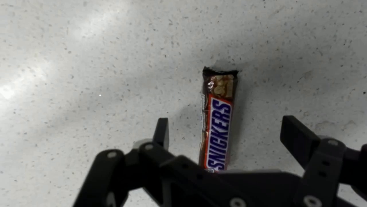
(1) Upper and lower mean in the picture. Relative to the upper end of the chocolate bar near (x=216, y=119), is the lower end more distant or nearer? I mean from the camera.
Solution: more distant
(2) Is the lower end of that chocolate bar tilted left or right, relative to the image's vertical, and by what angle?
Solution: 5° left
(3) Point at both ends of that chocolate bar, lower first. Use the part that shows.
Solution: (x=212, y=172) and (x=221, y=67)
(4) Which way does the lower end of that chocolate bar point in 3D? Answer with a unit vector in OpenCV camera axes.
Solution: (-0.04, 0.96, 0.26)
